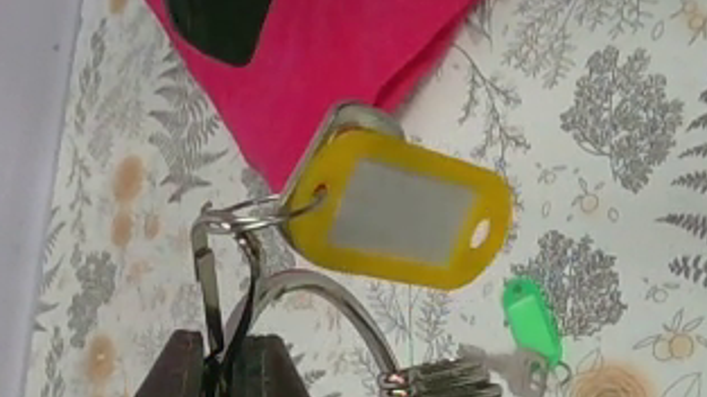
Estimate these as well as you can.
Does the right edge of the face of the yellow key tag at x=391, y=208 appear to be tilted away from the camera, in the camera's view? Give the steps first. Normal (right, down, forward): (0.58, 0.31, -0.75)
Result: Yes
